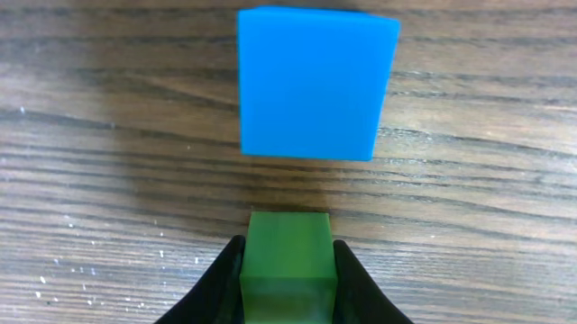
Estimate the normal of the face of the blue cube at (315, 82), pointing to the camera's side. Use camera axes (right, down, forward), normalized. (-0.05, 0.46, -0.88)
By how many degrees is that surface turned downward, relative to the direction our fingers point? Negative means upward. 0
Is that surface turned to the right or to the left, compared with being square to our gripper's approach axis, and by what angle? 2 deg left
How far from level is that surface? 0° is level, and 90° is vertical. 3 deg
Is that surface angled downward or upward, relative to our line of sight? down
